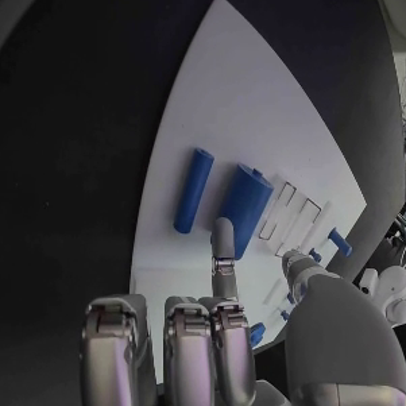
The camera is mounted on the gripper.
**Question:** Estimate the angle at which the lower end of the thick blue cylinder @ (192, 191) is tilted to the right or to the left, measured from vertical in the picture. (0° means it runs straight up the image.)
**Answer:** 18 deg left.

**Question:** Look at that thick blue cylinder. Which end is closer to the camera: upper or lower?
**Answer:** Upper.

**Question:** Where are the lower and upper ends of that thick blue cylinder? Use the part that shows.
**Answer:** (180, 232) and (206, 151)

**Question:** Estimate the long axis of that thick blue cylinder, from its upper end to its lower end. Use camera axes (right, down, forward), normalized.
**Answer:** [-0.36, 0.86, 0.35]

